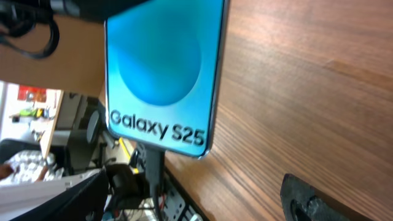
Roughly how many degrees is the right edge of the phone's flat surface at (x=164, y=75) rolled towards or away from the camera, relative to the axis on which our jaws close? 21 degrees towards
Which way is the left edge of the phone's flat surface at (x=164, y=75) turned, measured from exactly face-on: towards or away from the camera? away
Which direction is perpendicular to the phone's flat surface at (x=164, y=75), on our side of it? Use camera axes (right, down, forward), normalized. x=-0.36, y=0.17, z=-0.92
